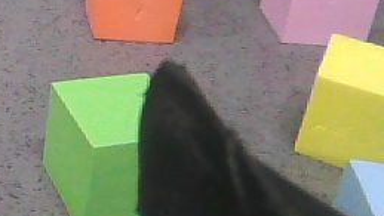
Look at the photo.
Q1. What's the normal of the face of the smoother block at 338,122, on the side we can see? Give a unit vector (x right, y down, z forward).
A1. (-0.28, 0.52, -0.81)

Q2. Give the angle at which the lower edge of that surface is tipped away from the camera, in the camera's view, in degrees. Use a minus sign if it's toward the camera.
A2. 32

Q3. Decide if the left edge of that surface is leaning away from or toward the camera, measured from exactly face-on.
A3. Away from the camera.

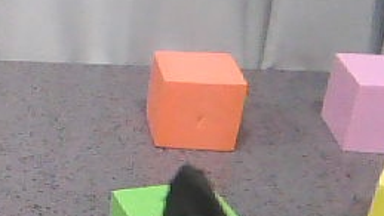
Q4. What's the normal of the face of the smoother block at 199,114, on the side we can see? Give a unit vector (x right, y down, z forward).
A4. (0.11, 0.49, -0.86)

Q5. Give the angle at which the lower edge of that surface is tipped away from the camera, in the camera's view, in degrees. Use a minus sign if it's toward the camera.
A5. 30

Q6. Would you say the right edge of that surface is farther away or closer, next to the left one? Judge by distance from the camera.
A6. Farther away.

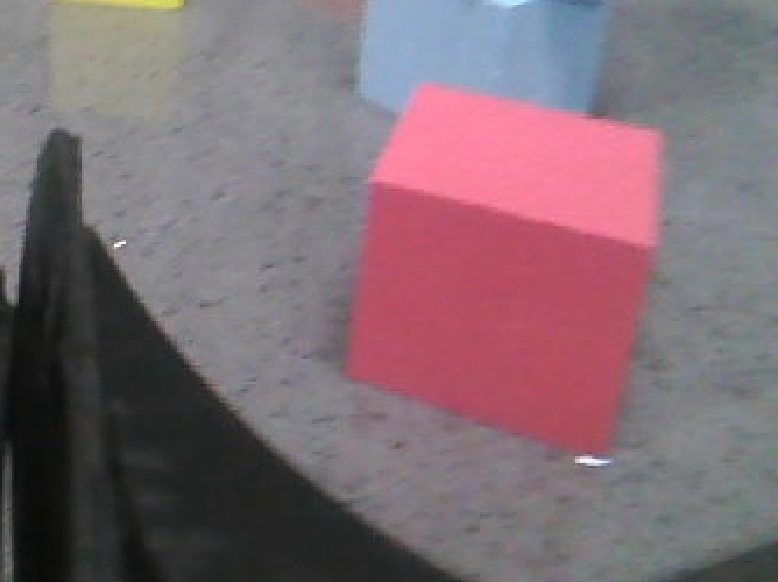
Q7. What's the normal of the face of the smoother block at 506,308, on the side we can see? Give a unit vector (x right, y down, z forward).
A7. (-0.22, 0.51, -0.83)

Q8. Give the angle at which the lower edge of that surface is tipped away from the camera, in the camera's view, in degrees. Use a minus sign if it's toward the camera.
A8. 32

